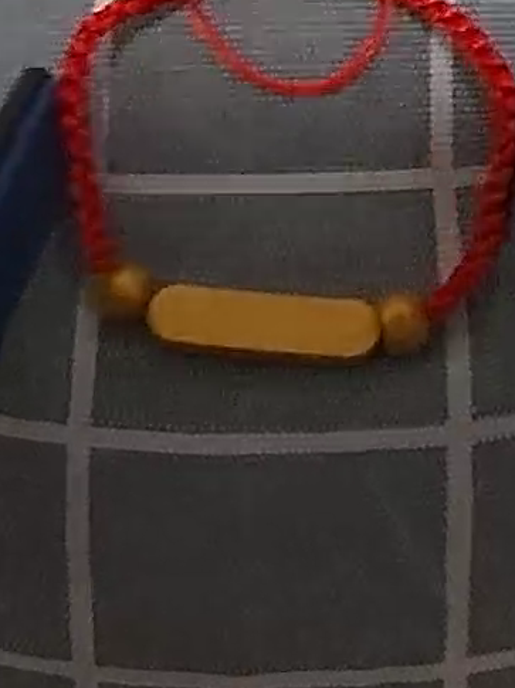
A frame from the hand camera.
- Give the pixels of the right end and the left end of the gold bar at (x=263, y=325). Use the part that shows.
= (x=380, y=332) and (x=147, y=311)
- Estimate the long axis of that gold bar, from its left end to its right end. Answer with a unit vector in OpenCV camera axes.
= (0.99, 0.09, -0.09)
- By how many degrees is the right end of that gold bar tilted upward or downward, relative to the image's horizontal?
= 5 deg downward
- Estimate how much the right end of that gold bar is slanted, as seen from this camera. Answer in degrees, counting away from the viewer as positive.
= -5
